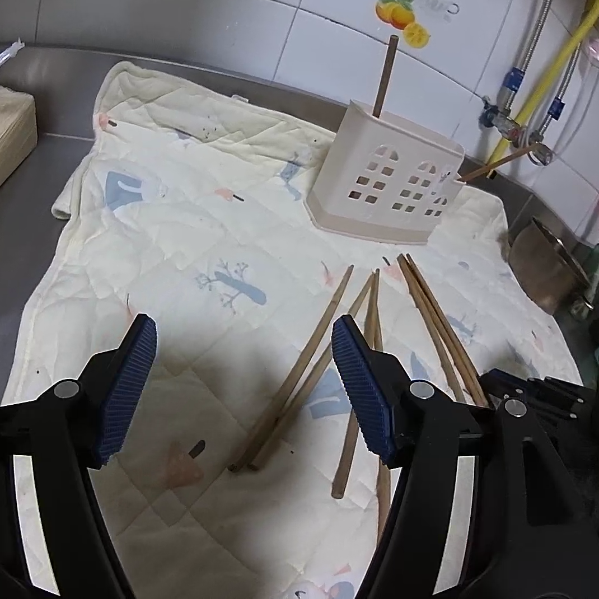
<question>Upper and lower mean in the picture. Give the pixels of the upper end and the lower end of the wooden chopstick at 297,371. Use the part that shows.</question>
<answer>353,265 and 233,471</answer>
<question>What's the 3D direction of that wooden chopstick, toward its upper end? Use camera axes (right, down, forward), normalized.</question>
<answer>x=0.37, y=-0.56, z=0.75</answer>
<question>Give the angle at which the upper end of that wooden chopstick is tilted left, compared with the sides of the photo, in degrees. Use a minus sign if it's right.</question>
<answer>-30</answer>
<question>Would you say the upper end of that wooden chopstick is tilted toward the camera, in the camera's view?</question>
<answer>Nope</answer>
